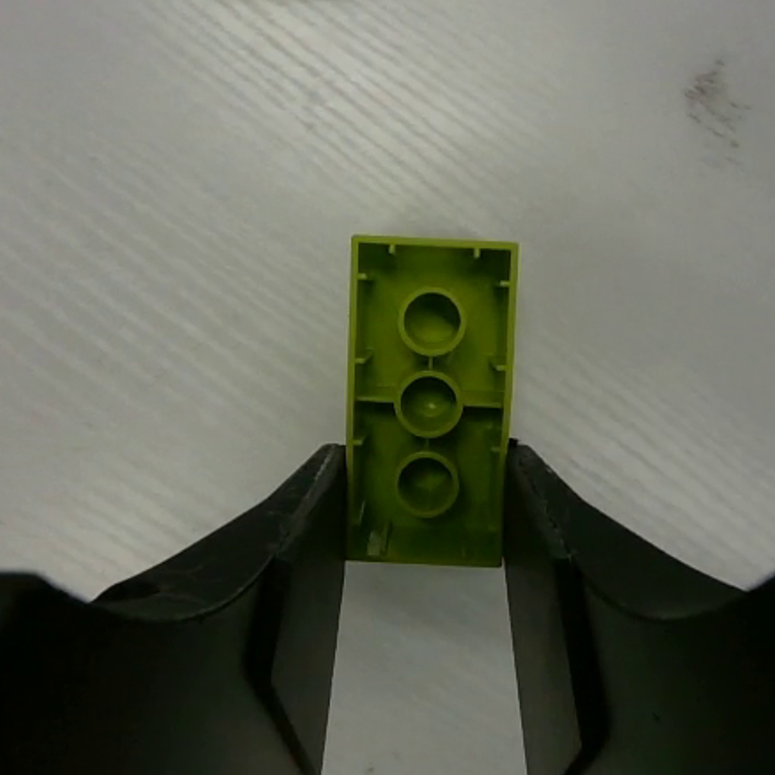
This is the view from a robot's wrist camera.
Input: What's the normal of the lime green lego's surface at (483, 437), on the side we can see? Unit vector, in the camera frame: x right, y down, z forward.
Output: [-0.07, 0.06, -1.00]
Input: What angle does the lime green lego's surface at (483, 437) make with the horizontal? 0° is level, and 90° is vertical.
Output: 6 deg.
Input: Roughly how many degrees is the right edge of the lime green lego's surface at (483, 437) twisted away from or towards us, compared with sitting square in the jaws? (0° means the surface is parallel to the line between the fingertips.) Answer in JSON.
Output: {"direction": "none", "degrees": 0}
